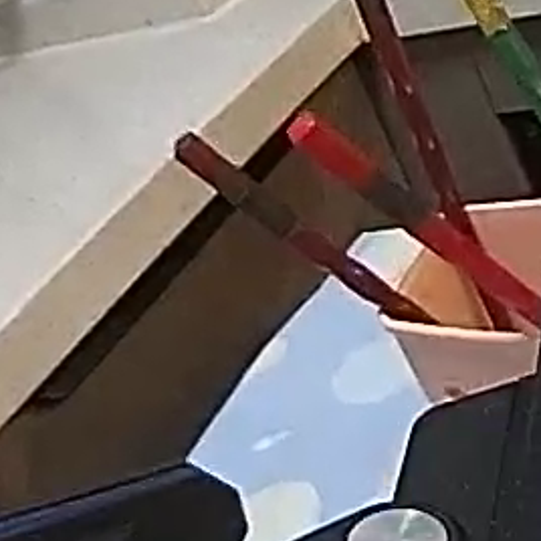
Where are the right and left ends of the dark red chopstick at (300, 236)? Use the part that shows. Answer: (426, 328) and (176, 140)
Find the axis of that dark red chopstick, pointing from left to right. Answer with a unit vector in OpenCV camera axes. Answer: x=0.76, y=0.54, z=0.37
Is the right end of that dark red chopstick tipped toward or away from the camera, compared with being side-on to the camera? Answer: Away from the camera.
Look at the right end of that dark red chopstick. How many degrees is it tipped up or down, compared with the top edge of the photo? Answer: Down by 37 degrees.
